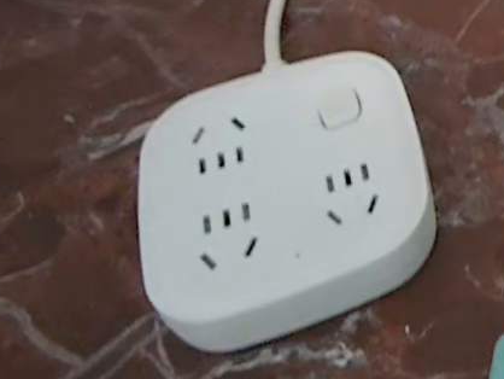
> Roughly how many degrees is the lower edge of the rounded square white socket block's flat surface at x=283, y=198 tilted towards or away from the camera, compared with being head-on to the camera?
31° towards the camera
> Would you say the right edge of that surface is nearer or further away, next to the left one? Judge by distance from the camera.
nearer
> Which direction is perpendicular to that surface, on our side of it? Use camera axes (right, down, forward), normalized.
[-0.29, -0.50, -0.82]
